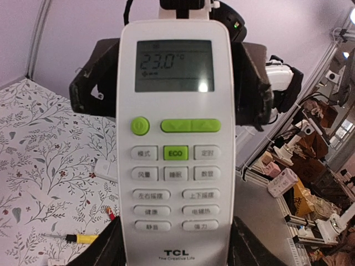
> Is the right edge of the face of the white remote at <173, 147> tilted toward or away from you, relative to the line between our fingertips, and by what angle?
away from me by 2 deg
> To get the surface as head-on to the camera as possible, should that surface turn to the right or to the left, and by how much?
turn it to the left by 1 deg
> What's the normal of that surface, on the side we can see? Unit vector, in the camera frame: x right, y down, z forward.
[0.03, -0.01, -1.00]
